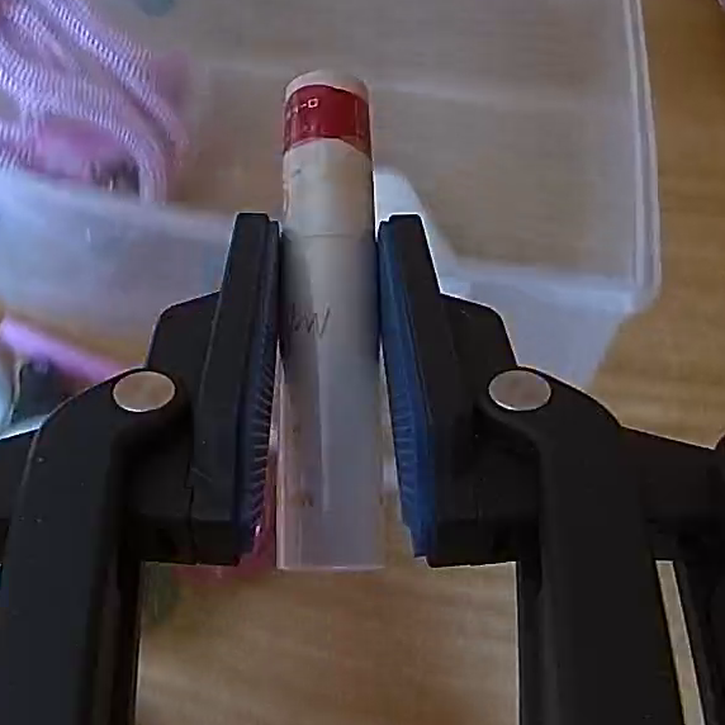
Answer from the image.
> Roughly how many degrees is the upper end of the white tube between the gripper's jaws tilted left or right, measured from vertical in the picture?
Left by 1 degree
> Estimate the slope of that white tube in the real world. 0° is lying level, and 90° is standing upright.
22 degrees
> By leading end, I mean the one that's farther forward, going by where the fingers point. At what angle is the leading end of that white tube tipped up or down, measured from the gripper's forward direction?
Up by 44 degrees
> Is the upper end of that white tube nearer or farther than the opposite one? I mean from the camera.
Farther
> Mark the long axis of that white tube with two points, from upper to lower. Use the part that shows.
(322, 72) and (331, 569)
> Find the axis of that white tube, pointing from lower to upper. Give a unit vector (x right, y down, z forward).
[-0.03, -0.99, 0.14]
